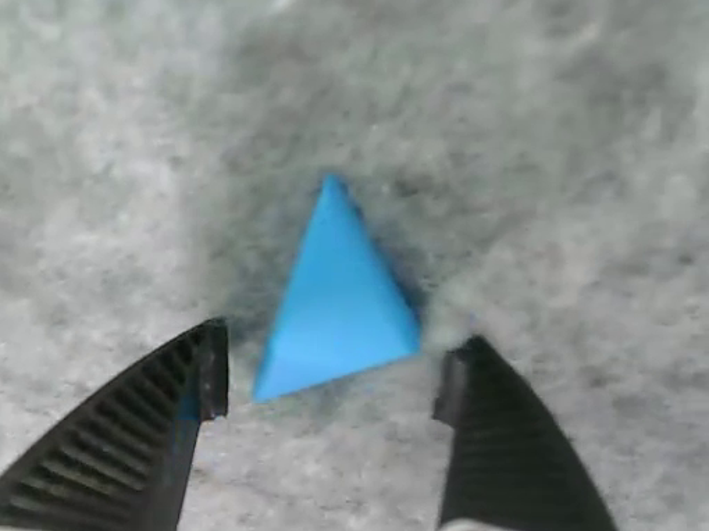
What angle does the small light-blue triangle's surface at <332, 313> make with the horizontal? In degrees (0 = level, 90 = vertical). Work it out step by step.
Normal (right, down, forward): x=0.01, y=0.54, z=-0.84
Up: x=0.05, y=0.58, z=-0.82
Result: 4 degrees

